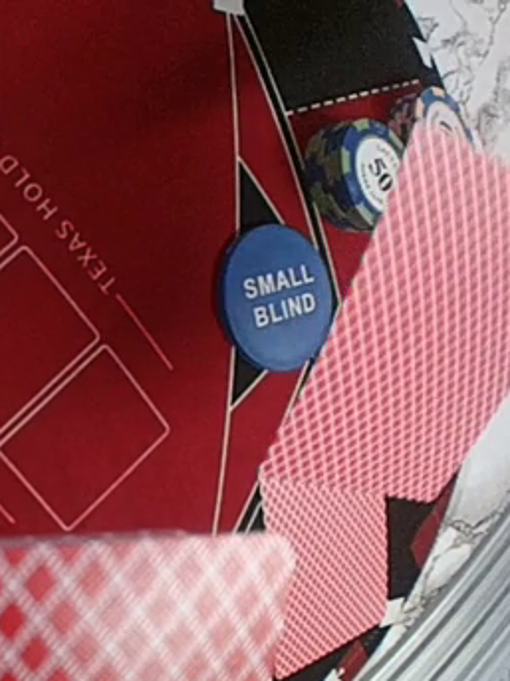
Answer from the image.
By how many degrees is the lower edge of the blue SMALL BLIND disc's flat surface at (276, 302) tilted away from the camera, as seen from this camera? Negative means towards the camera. -4
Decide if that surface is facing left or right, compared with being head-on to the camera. Right
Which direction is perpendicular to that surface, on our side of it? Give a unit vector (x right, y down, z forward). x=0.61, y=0.00, z=-0.80
